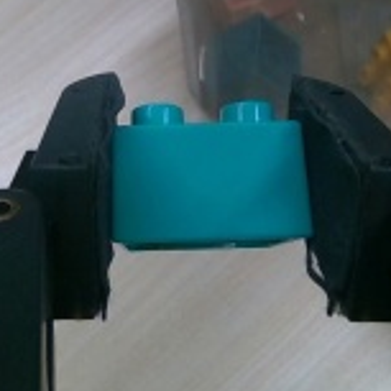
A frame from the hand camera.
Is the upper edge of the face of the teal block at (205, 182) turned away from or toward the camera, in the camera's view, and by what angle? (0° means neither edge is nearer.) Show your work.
Normal (right, down, forward): [0.09, -0.12, -0.99]
Result: 8° away
